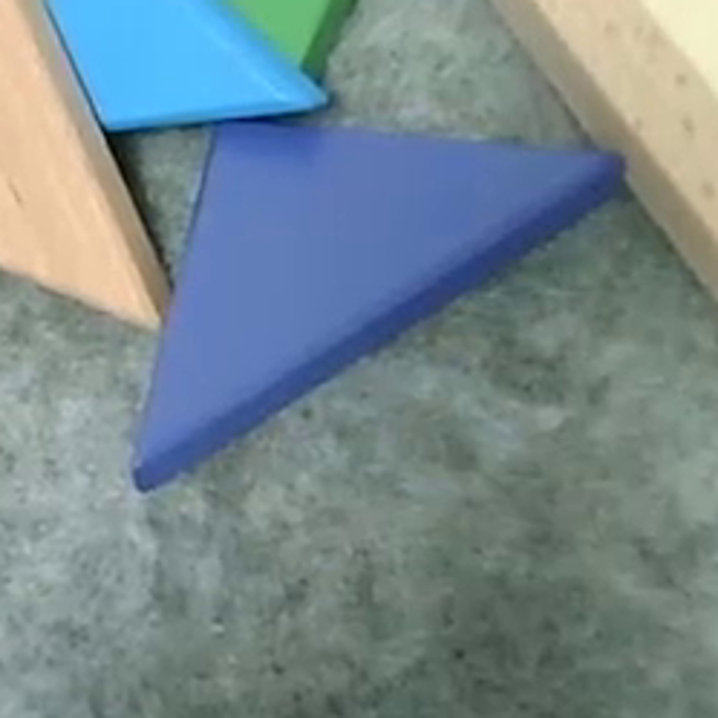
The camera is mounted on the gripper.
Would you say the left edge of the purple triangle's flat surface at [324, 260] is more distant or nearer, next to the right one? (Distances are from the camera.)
More distant.
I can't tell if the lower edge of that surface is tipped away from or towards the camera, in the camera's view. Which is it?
Towards the camera.
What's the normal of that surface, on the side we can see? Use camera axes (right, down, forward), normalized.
[-0.10, -0.44, -0.89]
